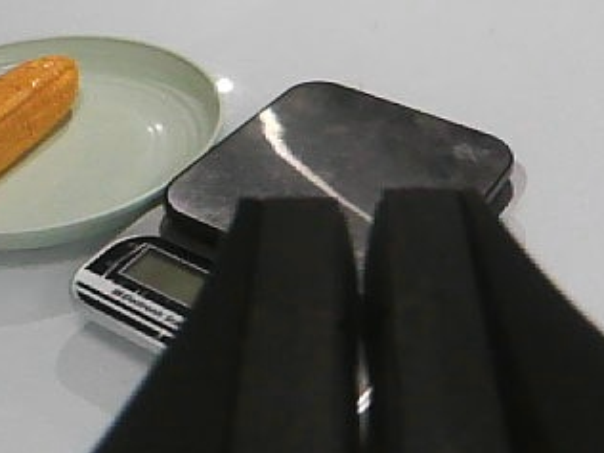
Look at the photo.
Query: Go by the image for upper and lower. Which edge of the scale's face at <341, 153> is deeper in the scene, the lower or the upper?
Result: upper
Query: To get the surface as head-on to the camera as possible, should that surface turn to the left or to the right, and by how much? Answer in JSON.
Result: {"turn": "left", "degrees": 2}
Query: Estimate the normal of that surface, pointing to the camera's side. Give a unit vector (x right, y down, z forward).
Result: x=0.00, y=-0.77, z=-0.63
